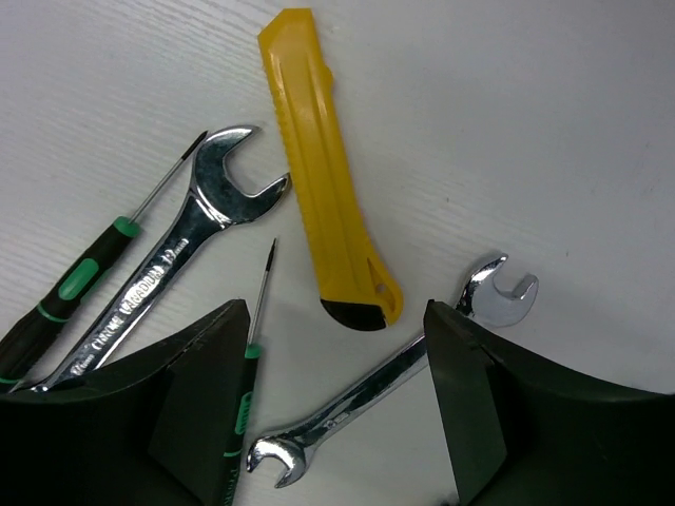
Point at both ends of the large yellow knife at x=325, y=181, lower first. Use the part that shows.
x=364, y=332 and x=280, y=11
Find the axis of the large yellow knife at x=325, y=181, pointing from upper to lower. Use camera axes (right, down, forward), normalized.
x=0.25, y=0.95, z=0.16
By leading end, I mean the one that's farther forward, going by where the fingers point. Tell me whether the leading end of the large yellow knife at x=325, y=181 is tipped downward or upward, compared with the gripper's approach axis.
Up
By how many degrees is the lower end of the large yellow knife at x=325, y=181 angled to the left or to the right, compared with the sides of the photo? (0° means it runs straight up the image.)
Right by 15°
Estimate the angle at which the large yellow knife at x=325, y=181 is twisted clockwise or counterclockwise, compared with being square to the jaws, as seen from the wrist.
CCW by 18°
